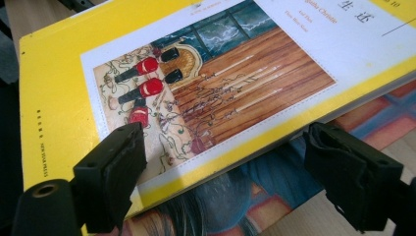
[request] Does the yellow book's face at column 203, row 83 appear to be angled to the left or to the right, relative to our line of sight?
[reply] Left.
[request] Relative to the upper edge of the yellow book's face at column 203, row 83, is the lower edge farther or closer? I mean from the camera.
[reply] Closer.
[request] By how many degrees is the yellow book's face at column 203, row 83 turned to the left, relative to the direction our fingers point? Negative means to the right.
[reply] 9
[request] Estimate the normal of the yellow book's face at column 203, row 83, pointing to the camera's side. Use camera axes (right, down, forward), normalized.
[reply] [-0.10, -0.43, -0.90]
